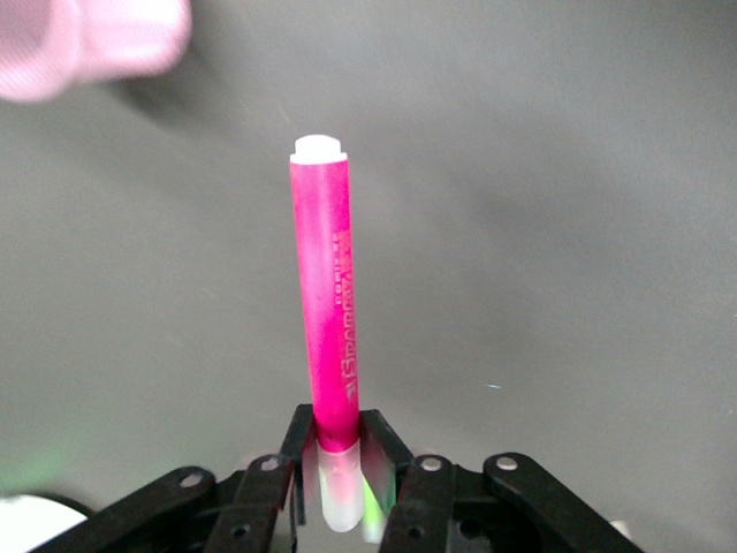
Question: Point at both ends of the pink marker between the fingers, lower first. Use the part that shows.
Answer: [344, 530] and [317, 135]

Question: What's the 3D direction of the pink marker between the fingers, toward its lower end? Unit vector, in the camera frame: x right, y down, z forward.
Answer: x=0.02, y=0.91, z=0.41

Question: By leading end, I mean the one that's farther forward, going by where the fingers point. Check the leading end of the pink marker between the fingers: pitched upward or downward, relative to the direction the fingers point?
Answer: down

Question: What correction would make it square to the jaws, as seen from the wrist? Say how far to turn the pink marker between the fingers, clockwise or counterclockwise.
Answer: 0°

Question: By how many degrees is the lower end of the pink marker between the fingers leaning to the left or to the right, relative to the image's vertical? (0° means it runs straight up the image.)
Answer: 4° right

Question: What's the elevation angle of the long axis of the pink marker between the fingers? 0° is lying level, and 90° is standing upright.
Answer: 4°

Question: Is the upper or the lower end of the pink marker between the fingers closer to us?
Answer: upper

